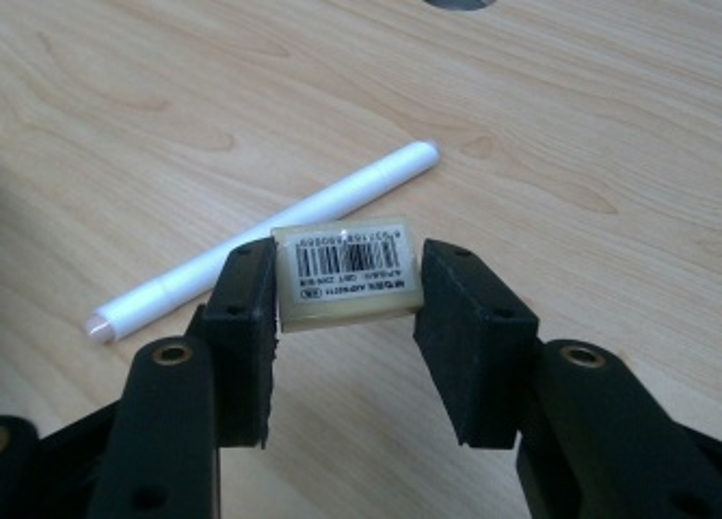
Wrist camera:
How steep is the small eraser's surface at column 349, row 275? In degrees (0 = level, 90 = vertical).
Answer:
16 degrees
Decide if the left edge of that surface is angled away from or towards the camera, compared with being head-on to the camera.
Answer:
Towards the camera
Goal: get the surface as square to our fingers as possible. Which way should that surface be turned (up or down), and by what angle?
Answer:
Turn it down by 32 degrees
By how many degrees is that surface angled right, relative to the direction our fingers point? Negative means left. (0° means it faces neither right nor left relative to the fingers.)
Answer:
3
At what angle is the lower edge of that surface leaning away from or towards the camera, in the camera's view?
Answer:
Towards the camera by 13 degrees
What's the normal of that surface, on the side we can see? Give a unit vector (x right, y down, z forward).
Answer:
x=0.17, y=-0.25, z=-0.95
